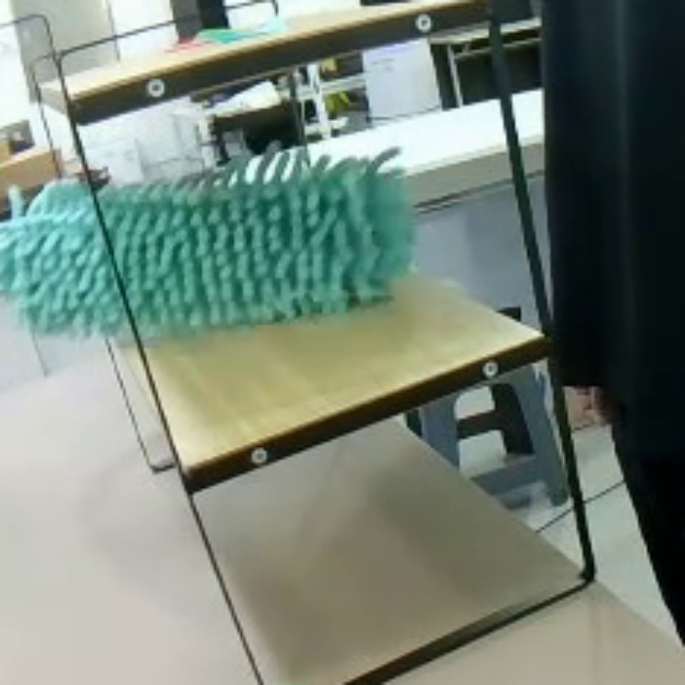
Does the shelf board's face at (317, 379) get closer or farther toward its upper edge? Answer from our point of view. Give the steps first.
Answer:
Normal (right, down, forward): [-0.24, -0.91, -0.33]
Result: Farther
